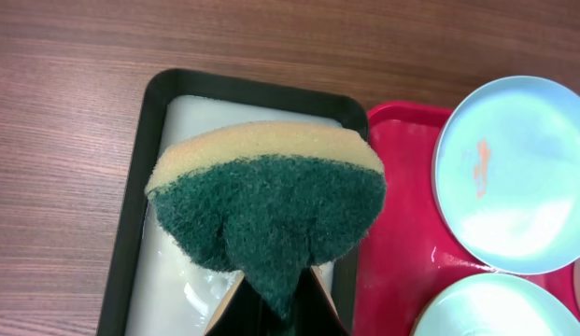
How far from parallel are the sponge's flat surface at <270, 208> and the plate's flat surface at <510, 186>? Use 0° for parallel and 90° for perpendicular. 21 degrees
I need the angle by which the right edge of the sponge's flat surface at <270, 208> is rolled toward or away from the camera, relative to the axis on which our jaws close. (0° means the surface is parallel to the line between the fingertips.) 5 degrees away from the camera
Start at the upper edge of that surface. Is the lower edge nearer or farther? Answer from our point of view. Farther
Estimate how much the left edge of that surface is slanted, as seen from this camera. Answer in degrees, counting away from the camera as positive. -4
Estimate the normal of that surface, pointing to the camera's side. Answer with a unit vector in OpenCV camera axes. x=0.12, y=0.32, z=-0.94
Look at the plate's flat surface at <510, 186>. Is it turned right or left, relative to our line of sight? Right
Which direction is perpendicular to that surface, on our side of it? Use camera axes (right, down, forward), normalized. x=0.12, y=-0.04, z=-0.99
